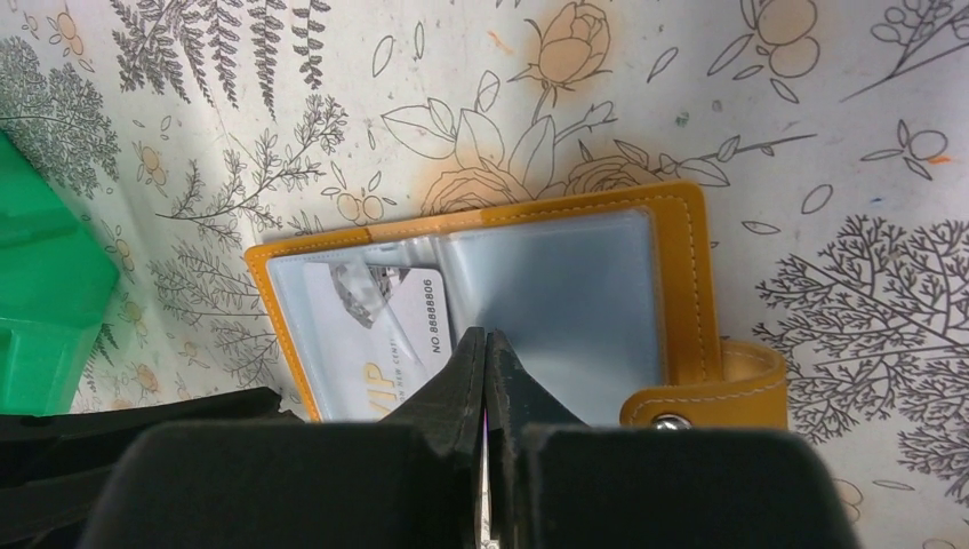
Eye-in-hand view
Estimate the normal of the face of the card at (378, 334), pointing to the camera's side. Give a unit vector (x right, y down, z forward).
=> [-0.44, 0.33, -0.84]
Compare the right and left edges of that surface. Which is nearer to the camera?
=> Right
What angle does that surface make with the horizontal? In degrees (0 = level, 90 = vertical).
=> 1°
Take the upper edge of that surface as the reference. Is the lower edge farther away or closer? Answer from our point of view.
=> Farther away
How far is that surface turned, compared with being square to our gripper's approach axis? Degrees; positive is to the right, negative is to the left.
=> -28
